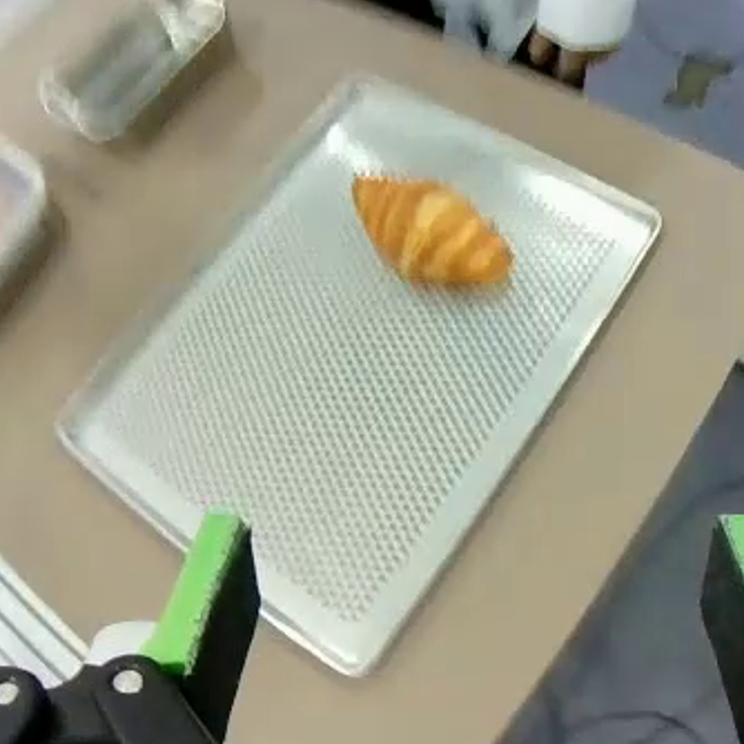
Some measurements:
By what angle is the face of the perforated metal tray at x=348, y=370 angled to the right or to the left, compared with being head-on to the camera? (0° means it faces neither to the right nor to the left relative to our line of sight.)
To the left by 14°.

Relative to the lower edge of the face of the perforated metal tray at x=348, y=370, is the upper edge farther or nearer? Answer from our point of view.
Farther.

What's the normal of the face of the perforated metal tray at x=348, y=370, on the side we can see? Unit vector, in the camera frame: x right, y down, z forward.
x=-0.20, y=-0.35, z=-0.91

